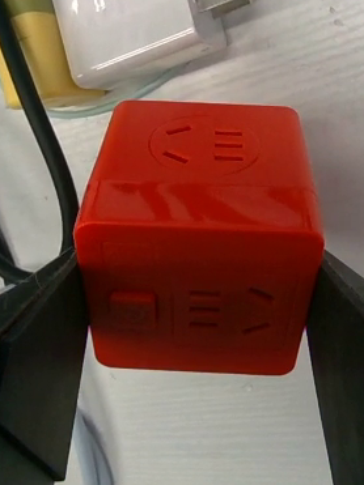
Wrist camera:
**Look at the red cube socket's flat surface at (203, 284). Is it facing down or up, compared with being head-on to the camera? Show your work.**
Normal (right, down, forward): (-0.11, 0.64, -0.76)
Result: down

